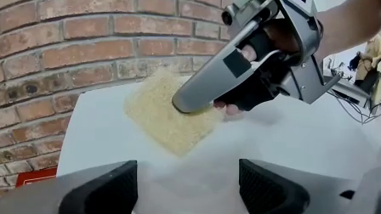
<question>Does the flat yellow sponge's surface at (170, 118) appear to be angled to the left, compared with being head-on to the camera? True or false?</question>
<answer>false</answer>
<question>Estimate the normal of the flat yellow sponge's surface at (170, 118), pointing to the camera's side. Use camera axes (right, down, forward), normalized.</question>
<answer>(0.29, -0.17, -0.94)</answer>
